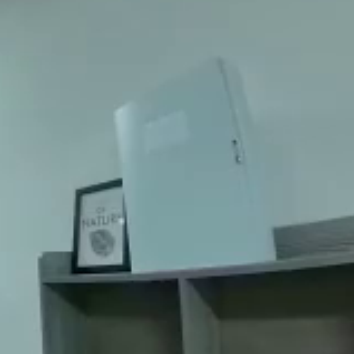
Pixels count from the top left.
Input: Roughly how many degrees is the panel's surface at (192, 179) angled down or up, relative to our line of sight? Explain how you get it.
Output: Normal (right, down, forward): [-0.55, -0.11, -0.83]
Result: 7° up
